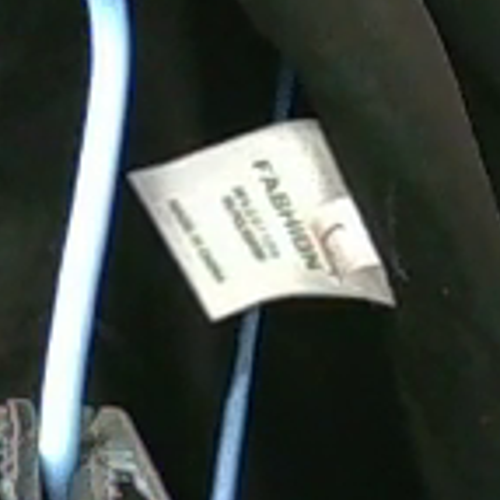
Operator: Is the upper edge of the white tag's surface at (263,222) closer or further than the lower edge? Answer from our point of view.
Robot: Closer
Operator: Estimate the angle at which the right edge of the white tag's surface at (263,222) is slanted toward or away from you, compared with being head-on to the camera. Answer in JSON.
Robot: {"direction": "away", "degrees": 1}
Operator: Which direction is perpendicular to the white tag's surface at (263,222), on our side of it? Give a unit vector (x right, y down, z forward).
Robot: (0.01, 0.35, -0.94)
